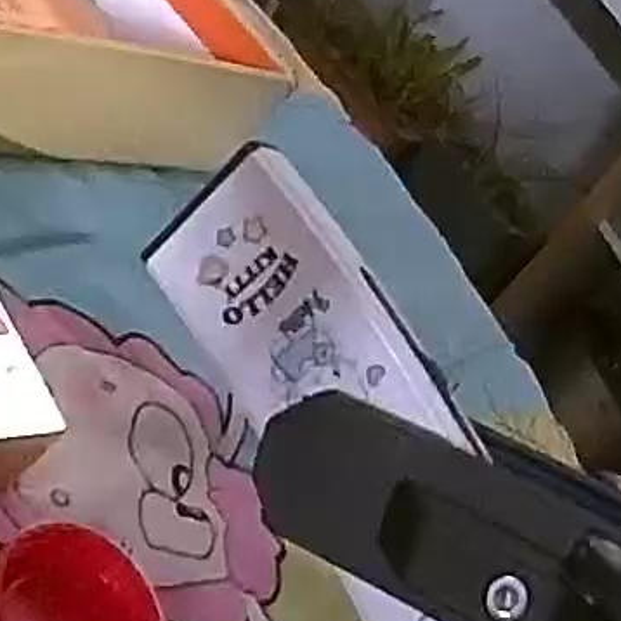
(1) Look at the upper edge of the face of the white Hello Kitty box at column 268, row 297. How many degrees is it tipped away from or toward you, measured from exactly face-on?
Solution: 3° toward
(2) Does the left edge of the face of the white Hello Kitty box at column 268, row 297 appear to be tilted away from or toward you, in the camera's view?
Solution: away
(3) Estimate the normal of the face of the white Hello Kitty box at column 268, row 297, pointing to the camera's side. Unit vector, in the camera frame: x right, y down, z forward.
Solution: [-0.28, 0.06, -0.96]
